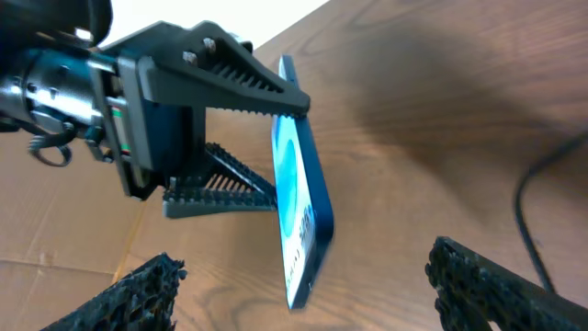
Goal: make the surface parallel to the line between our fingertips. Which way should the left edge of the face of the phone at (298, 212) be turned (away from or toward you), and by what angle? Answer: turn it toward me by 79°
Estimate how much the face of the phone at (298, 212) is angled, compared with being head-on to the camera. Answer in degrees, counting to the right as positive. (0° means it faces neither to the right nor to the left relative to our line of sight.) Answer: -78
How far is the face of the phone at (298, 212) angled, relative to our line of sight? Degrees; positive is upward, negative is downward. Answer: 3
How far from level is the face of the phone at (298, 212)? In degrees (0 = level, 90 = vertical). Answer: 35°
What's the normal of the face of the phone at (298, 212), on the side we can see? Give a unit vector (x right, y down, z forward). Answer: [-0.98, -0.04, -0.20]
